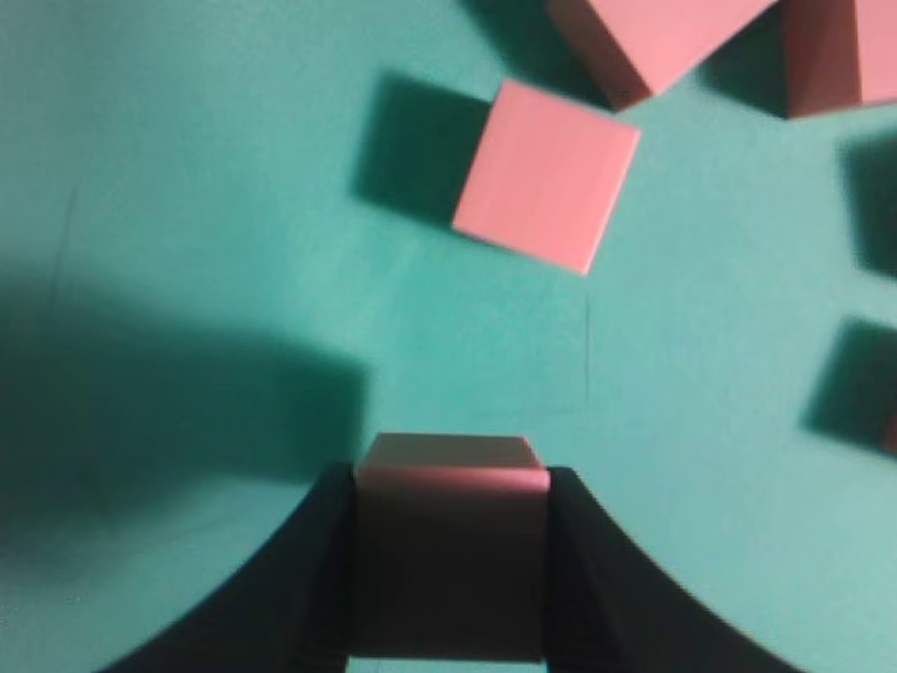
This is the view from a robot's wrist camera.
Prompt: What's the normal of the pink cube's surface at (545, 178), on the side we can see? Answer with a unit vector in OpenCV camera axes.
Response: [0.01, 0.15, -0.99]

